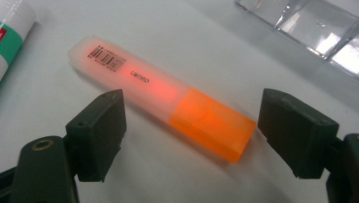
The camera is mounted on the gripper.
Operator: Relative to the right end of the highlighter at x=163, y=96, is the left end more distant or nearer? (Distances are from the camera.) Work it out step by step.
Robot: Ends: left x=74, y=42; right x=245, y=146
Axis, right to left (right, down, forward): x=-0.82, y=-0.49, z=0.28
Result: more distant
